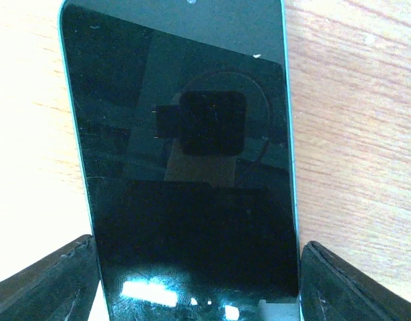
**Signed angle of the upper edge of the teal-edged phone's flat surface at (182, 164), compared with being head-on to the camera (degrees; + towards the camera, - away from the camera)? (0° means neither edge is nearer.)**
8

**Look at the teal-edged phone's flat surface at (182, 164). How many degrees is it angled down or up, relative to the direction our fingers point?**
21° up

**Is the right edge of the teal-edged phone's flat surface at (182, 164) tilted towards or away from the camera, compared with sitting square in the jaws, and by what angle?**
1° away

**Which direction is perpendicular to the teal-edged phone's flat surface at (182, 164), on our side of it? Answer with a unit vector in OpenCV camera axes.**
(0.03, 0.13, -0.99)

